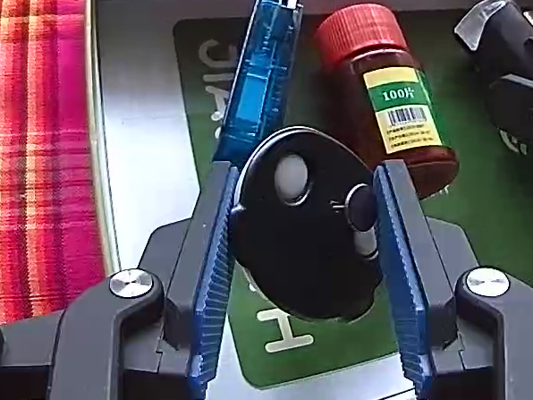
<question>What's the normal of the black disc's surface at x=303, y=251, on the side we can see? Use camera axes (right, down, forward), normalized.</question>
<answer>x=0.21, y=0.06, z=-0.98</answer>
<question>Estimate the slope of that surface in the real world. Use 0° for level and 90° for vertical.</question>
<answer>26 degrees.</answer>
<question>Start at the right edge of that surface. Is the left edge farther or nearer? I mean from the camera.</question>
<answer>Nearer.</answer>
